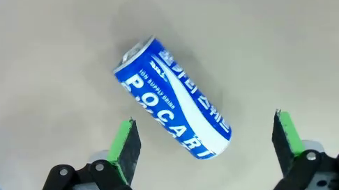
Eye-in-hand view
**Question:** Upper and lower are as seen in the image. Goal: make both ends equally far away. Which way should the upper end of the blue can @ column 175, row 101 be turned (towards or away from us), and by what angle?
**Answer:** Turn it away from us by 25 degrees.

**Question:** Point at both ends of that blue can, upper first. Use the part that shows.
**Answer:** column 131, row 48 and column 221, row 152

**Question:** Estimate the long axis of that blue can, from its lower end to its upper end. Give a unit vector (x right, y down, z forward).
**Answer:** [-0.60, -0.71, -0.36]

